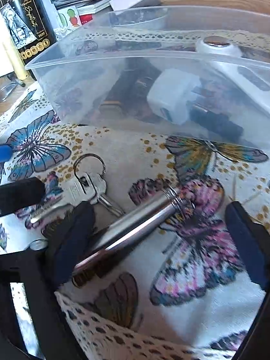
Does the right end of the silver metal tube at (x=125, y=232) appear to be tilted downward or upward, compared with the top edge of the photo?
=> up
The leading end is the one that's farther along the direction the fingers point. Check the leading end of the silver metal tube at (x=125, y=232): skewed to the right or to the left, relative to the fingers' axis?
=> right
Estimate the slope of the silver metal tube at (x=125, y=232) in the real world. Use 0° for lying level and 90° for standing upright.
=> 3 degrees
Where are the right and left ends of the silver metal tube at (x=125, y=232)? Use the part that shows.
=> (x=180, y=190) and (x=69, y=270)
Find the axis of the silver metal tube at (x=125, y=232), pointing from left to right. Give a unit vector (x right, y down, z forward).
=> [0.80, -0.56, 0.20]
